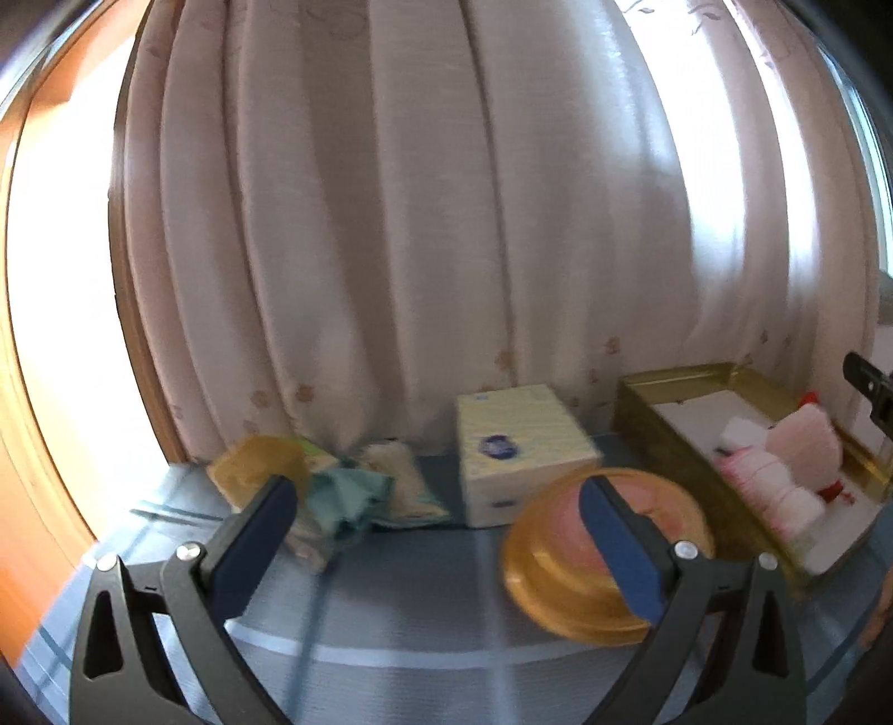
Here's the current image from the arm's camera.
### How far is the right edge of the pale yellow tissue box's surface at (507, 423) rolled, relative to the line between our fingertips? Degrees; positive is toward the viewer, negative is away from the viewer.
9

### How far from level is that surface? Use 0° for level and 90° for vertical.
2°

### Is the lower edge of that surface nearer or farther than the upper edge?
nearer

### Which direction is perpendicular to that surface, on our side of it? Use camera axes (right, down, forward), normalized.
[-0.13, -0.93, -0.34]

